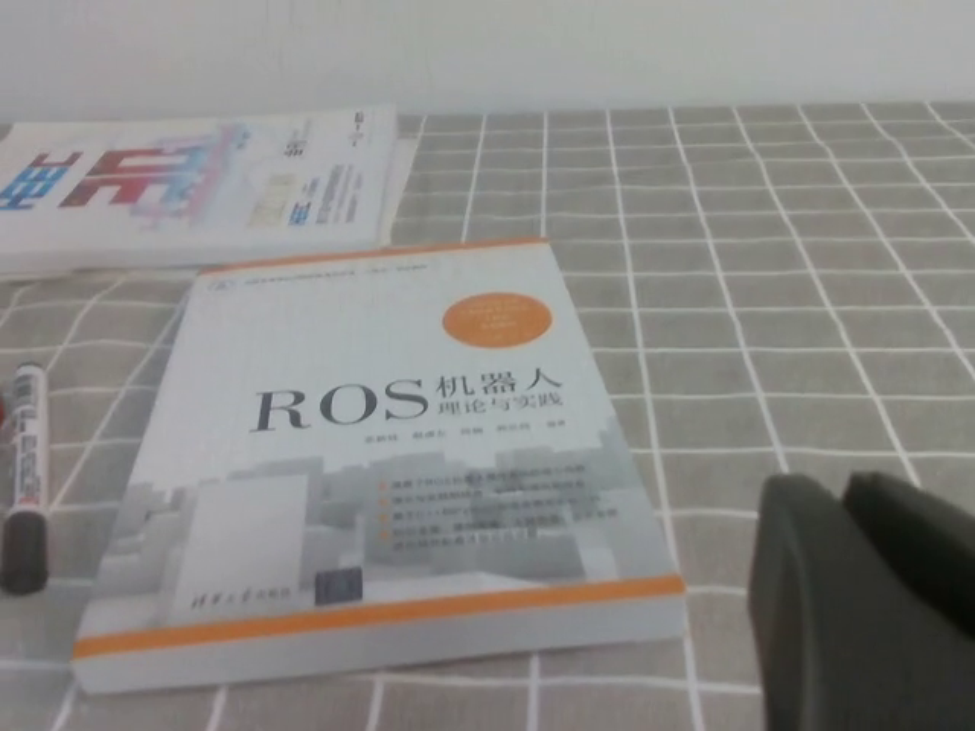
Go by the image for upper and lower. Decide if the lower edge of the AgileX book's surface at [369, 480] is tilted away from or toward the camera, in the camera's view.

toward

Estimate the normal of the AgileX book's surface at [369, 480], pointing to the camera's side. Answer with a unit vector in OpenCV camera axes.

(-0.04, -0.83, -0.55)

